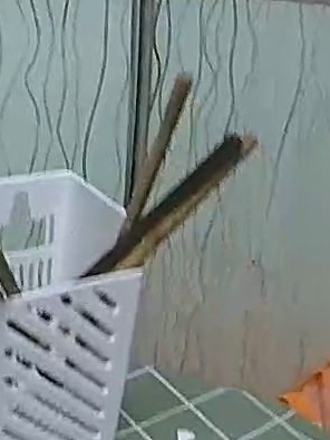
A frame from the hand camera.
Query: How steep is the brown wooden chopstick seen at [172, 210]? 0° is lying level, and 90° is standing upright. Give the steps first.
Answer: Ends: left [93, 285]; right [250, 135]
Axis, right to left (right, down, forward): (-0.68, 0.64, 0.36)
Up: (0.13, -0.91, -0.39)
Result: 54°
